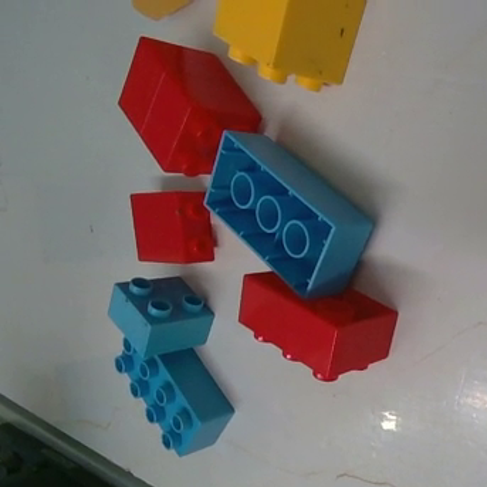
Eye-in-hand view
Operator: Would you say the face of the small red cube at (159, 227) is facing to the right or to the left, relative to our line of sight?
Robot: Left.
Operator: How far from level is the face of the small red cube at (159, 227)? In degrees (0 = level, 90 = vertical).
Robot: 1 degree.
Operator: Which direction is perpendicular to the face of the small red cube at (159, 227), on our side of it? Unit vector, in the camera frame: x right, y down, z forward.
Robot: (-0.79, 0.08, -0.60)
